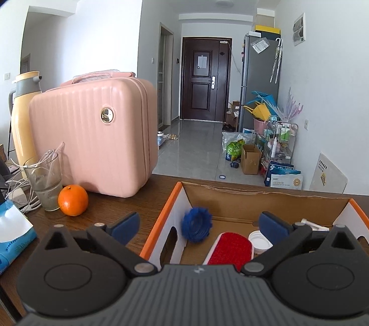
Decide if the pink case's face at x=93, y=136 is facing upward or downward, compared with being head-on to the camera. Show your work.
Normal (right, down, forward): [-0.16, 0.42, -0.89]
Result: downward
